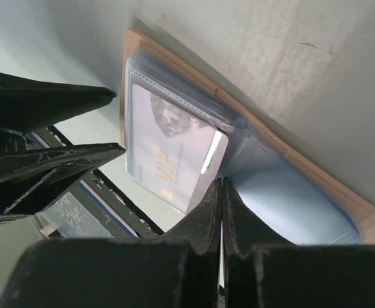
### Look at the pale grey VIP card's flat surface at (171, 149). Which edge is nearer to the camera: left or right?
the right edge

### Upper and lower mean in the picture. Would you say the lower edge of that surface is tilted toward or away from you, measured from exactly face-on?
away from me

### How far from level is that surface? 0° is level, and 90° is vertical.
7°

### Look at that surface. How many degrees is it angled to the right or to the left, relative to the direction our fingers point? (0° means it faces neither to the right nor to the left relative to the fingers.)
29° to the left

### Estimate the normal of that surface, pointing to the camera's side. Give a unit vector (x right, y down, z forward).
x=-0.57, y=0.57, z=-0.59

